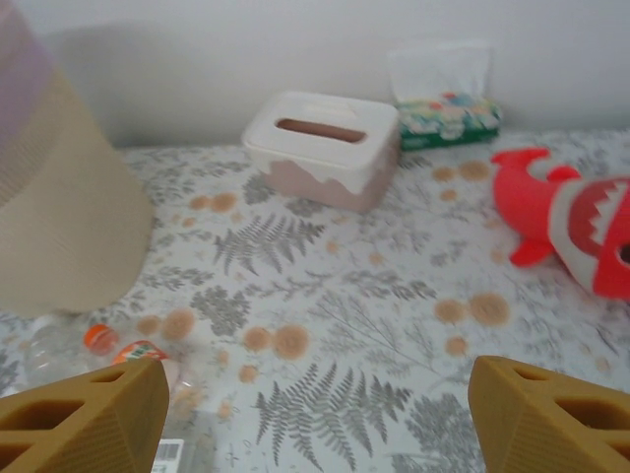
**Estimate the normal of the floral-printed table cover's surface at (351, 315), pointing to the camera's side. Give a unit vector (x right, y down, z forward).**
(-0.20, -0.58, -0.79)

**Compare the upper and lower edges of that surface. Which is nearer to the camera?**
The lower edge.

